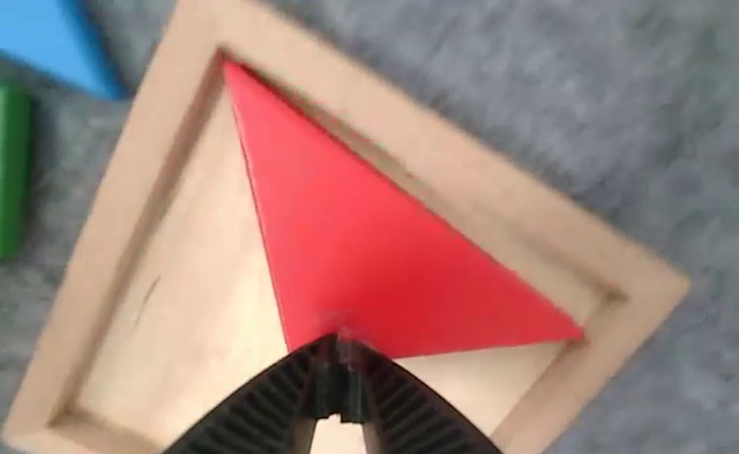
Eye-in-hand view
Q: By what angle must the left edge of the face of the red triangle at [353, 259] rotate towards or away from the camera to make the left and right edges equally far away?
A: turn it 4° towards the camera
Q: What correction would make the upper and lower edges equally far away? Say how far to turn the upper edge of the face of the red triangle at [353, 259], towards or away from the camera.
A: turn it 21° away from the camera
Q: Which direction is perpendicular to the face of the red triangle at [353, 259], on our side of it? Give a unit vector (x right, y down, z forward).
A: [-0.04, 0.30, -0.95]
